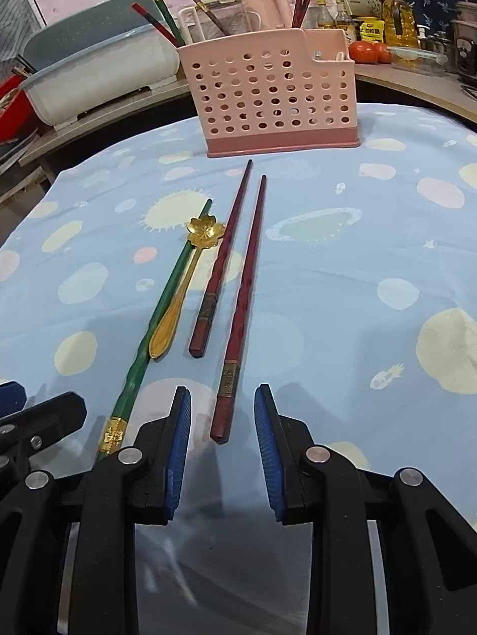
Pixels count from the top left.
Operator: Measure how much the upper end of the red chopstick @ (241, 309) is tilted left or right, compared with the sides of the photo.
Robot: Right by 10 deg.
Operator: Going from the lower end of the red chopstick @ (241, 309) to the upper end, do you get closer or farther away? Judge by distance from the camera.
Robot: Farther away.
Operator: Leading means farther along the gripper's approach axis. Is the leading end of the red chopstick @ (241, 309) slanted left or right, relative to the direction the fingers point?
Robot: Right.
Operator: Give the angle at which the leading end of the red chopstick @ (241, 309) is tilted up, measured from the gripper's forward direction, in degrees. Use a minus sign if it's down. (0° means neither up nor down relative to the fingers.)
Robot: 37
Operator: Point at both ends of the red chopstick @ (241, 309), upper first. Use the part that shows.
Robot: (264, 175) and (217, 443)
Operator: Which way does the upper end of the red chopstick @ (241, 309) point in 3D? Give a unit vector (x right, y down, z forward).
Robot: x=0.14, y=-0.77, z=0.62
